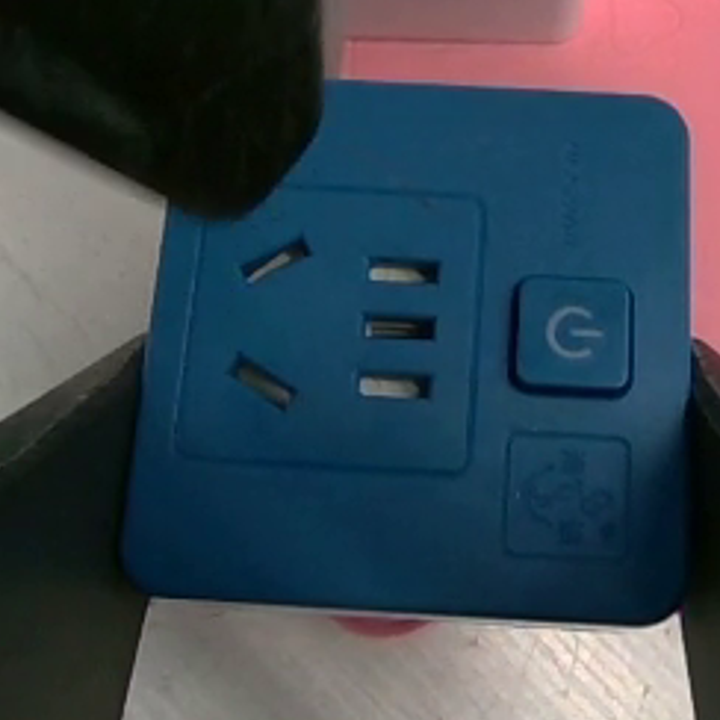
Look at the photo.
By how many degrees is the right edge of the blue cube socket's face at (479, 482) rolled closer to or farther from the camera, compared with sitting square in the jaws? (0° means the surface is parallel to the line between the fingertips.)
Farther by 1°
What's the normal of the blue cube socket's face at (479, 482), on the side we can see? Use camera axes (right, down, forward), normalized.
(-0.07, -0.20, -0.98)
